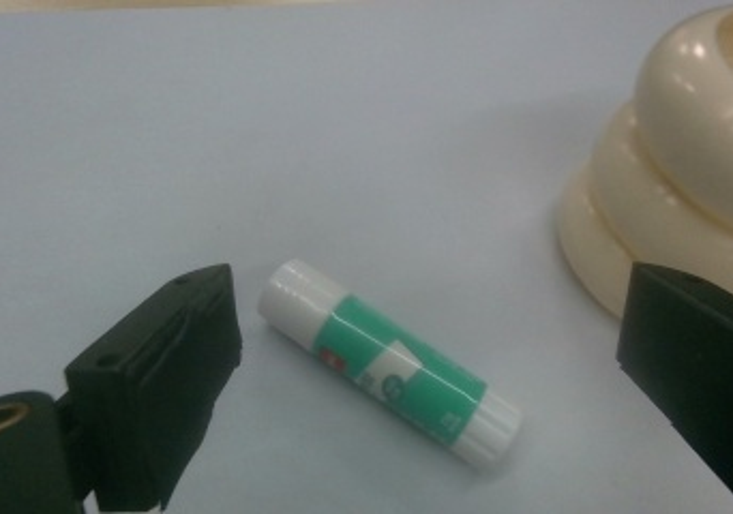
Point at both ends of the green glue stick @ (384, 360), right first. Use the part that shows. (508, 447) and (270, 279)
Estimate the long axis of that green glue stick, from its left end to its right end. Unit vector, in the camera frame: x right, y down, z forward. x=0.81, y=0.54, z=-0.22
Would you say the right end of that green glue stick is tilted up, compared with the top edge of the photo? No
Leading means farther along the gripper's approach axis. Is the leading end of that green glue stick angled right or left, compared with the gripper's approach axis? Left
